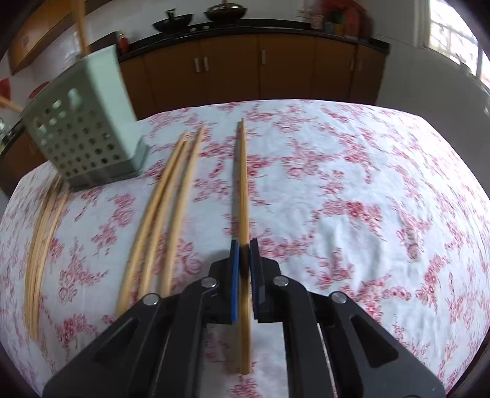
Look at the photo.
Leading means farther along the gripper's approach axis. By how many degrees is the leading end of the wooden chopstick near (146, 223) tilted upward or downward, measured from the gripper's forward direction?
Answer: Up by 38 degrees.
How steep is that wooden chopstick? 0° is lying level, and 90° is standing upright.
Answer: 0 degrees.
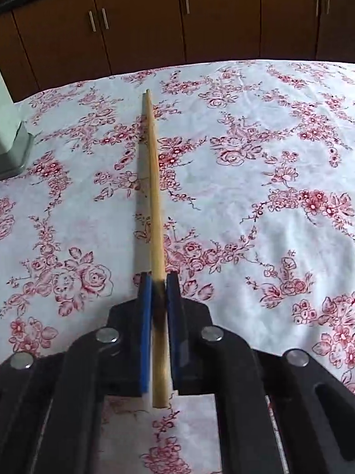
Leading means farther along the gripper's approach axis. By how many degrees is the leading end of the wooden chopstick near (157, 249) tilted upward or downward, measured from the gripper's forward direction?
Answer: Up by 34 degrees.
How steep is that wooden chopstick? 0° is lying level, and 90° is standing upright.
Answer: 2 degrees.
